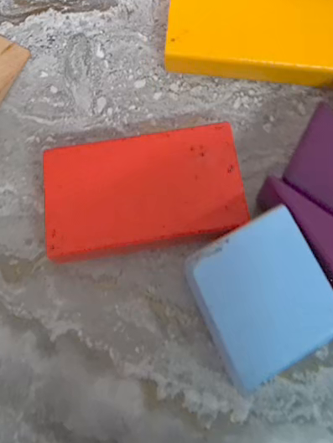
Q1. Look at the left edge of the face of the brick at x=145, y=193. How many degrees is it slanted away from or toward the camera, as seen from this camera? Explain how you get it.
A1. Normal (right, down, forward): [-0.01, -0.16, -0.99]
Result: Away by 2 degrees.

